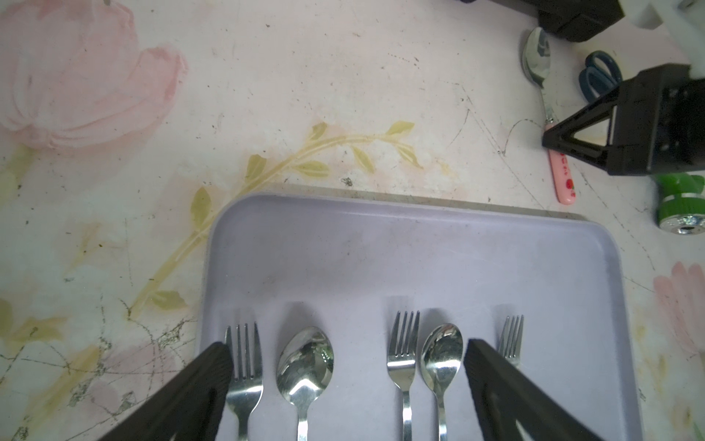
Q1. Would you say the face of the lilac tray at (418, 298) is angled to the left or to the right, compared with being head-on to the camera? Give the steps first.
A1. Normal (right, down, forward): (0.26, -0.14, -0.96)
Result: Right

